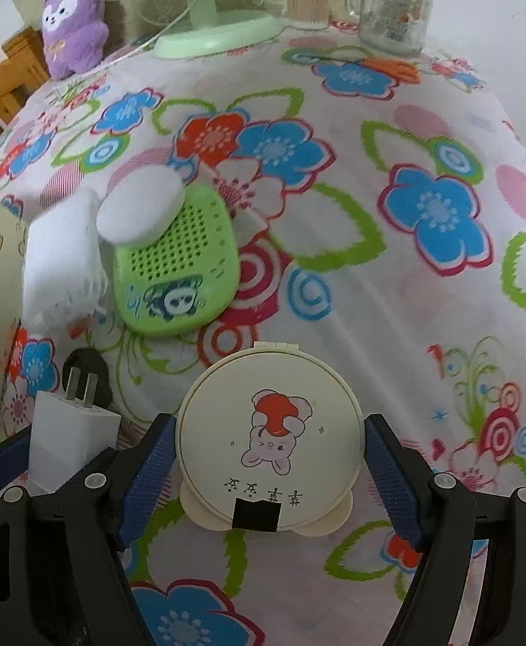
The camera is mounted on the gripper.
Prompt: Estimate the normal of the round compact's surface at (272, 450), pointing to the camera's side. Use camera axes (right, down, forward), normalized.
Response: x=-0.02, y=-0.27, z=-0.96

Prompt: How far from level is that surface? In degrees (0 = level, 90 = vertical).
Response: 4°

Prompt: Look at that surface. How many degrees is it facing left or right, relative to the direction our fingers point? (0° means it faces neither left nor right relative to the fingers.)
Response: 0°

